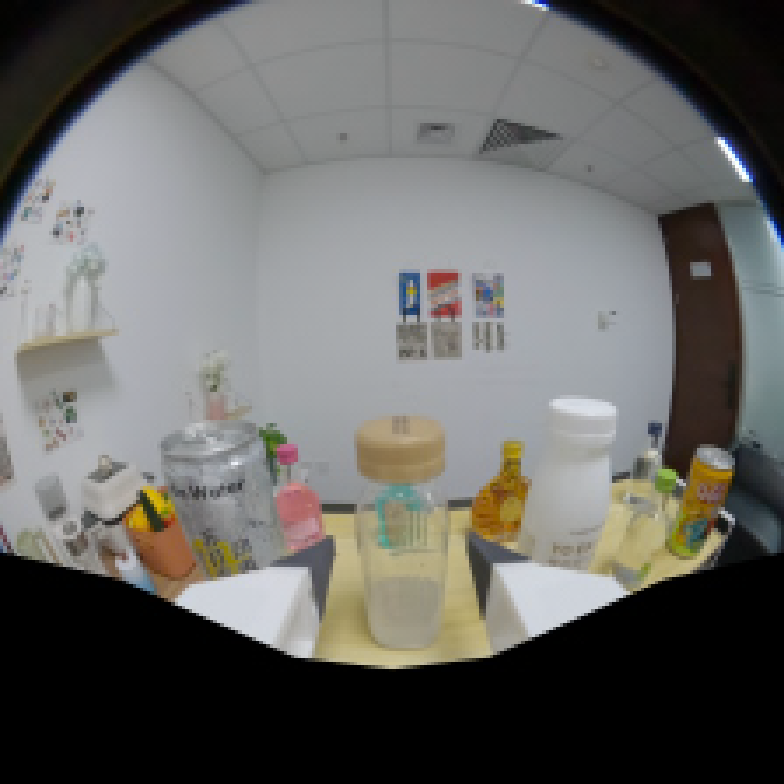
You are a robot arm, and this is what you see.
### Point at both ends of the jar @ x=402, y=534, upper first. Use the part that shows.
x=397, y=419 and x=406, y=646

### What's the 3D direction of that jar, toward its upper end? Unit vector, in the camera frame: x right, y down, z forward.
x=-0.04, y=-0.99, z=-0.13

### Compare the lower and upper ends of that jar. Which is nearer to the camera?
the upper end

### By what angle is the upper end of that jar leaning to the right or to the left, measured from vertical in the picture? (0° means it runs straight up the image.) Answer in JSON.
{"direction": "left", "degrees": 2}

